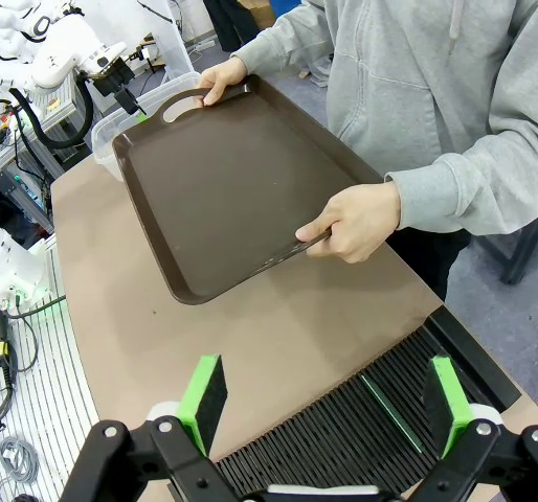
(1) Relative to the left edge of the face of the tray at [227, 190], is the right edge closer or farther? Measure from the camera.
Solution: closer
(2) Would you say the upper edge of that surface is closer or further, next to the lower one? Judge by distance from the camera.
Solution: further
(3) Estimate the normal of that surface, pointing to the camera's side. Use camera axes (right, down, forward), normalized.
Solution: [-0.12, -0.55, -0.83]
